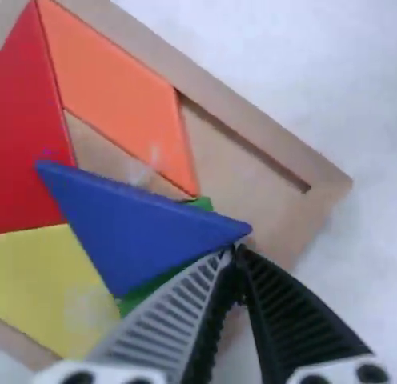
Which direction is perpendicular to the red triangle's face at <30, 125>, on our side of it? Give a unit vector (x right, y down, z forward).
(-0.16, 0.19, -0.97)
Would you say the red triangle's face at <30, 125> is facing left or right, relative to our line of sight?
Left
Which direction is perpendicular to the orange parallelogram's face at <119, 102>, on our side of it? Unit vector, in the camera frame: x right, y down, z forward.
(-0.16, 0.21, -0.96)
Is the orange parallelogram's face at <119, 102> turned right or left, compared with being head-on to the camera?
Left
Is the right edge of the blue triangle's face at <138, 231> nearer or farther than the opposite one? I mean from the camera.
Nearer
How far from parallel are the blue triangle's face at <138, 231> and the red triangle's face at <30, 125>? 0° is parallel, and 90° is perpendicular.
5°
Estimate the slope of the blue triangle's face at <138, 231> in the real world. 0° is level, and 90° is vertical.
4°
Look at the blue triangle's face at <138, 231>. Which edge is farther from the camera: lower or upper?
Lower
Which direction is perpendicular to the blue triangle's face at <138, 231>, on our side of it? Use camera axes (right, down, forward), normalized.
(-0.19, 0.27, -0.94)
